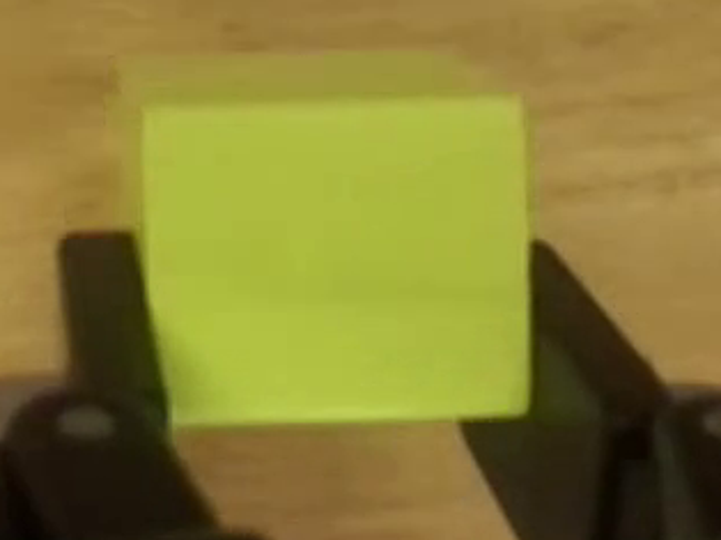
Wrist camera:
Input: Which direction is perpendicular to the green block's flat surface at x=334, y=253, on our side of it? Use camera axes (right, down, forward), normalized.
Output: [0.25, 0.07, -0.97]
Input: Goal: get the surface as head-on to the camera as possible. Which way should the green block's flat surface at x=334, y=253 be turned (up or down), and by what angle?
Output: turn it 4 degrees up
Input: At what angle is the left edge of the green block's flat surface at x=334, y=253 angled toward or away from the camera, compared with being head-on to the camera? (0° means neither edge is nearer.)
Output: 13 degrees toward
